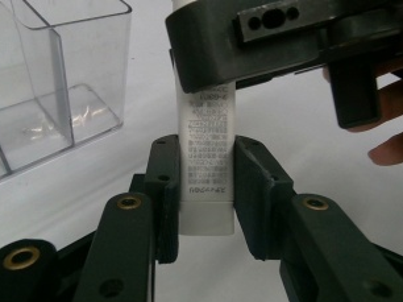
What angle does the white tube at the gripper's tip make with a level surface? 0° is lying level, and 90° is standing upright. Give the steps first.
Ends: upper (204,73); lower (209,235)
Axis, lower to upper (right, down, forward): (-0.04, -1.00, -0.09)
Up: (0.25, -0.64, -0.72)
Result: 44 deg

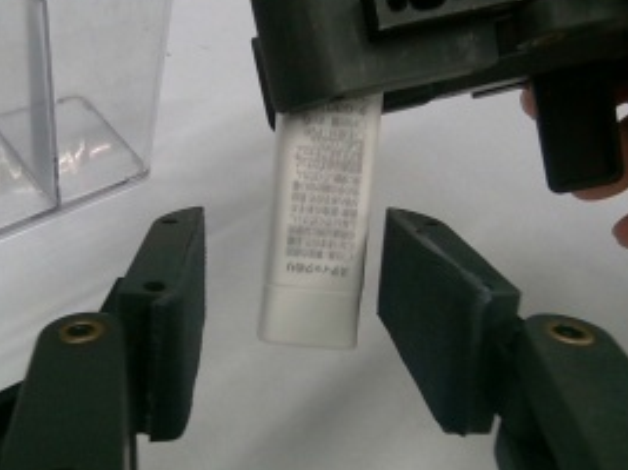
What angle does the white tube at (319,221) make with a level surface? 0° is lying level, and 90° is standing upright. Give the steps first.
Ends: lower (305,346); upper (332,91)
Axis, upper to lower (right, down, forward): (-0.10, 0.99, 0.08)
Up: (0.33, -0.63, -0.71)
Result: 45 deg

